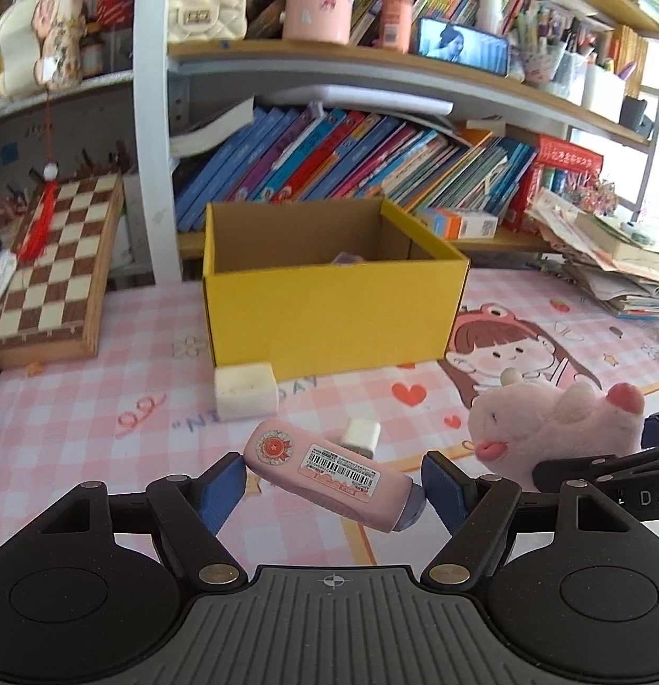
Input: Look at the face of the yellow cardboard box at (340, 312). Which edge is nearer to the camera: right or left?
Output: Left.
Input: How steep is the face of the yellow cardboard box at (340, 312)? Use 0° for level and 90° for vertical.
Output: 89°.
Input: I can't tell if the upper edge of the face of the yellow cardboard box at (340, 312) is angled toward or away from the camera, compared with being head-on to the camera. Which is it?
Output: Toward.
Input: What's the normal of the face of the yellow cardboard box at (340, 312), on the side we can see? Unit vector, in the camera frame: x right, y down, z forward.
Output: x=0.26, y=0.60, z=-0.76
